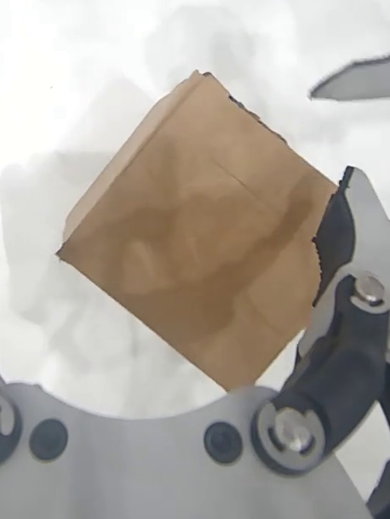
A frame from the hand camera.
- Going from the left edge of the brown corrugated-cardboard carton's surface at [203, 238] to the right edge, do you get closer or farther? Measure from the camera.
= farther
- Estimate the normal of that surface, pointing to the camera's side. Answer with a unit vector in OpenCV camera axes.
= [0.17, 0.24, -0.96]
